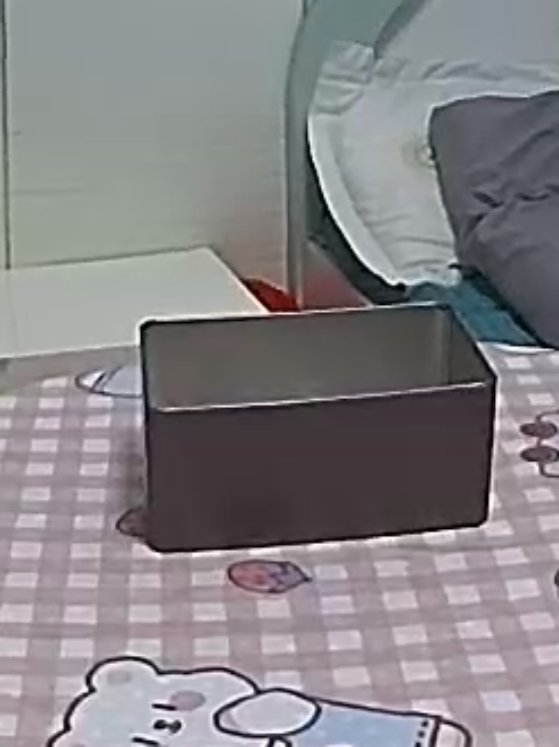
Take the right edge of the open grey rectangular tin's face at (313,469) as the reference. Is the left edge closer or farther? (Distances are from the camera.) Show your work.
Normal (right, down, forward): x=0.13, y=0.41, z=-0.90
Result: Closer.
